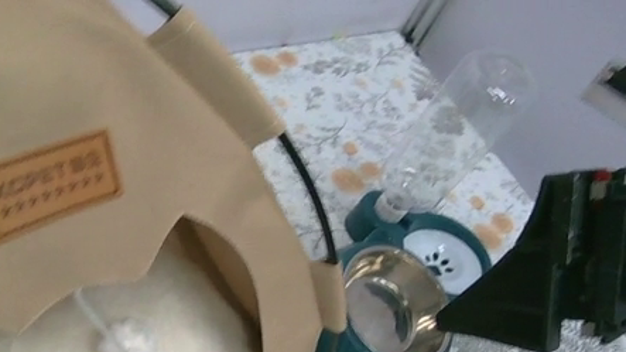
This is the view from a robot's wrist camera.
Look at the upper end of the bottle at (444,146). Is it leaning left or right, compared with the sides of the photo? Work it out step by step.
Ends: upper (517,59); lower (383,220)
Result: right

